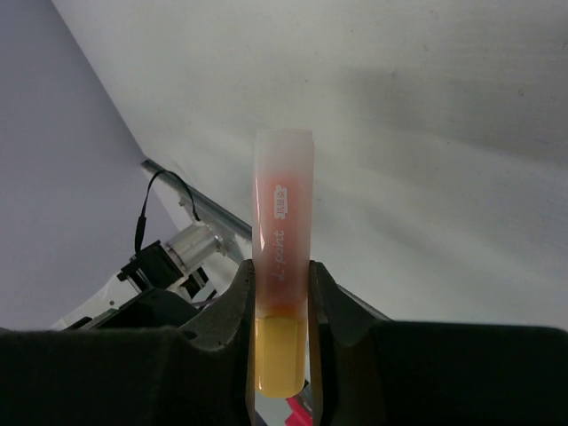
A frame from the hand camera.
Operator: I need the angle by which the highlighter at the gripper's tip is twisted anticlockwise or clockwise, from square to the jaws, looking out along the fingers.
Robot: 3° clockwise.
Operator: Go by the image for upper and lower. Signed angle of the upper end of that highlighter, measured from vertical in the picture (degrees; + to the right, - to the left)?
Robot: 2
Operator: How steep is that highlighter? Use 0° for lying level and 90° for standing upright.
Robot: 32°.
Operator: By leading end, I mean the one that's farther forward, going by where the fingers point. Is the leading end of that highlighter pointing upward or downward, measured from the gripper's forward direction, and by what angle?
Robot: 51° up.
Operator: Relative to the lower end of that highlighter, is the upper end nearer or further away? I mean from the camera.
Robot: Nearer.
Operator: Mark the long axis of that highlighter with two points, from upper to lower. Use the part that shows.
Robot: (x=286, y=129) and (x=277, y=397)
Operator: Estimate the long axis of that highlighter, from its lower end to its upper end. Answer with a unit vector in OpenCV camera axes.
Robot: (0.03, -0.99, -0.15)
